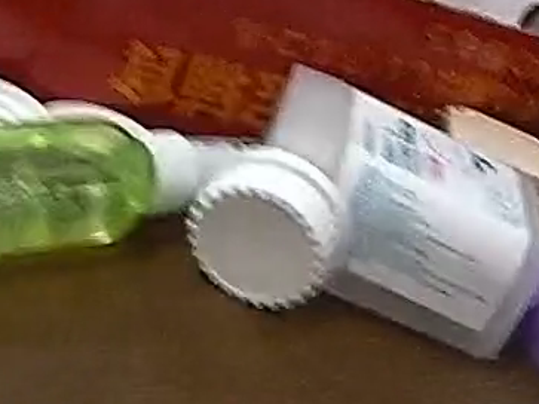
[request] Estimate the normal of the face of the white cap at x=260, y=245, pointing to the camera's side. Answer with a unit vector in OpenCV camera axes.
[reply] x=-0.28, y=0.48, z=-0.83
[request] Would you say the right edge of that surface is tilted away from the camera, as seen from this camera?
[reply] nope
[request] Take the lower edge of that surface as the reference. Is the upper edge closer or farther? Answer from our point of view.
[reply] closer
